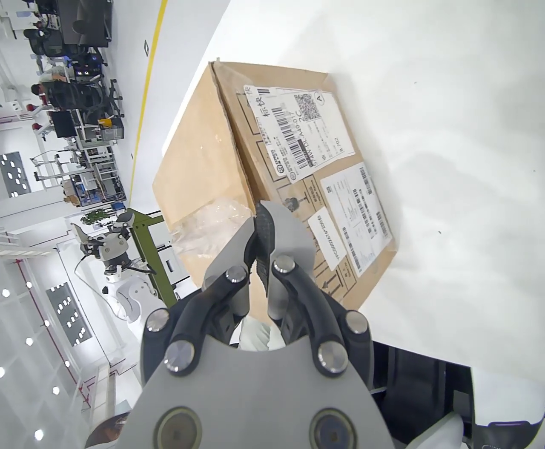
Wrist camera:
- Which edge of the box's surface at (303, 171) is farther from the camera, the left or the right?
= Right
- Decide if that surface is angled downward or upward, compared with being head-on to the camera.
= Up
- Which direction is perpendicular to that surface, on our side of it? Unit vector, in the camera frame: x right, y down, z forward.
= [0.59, -0.11, -0.80]
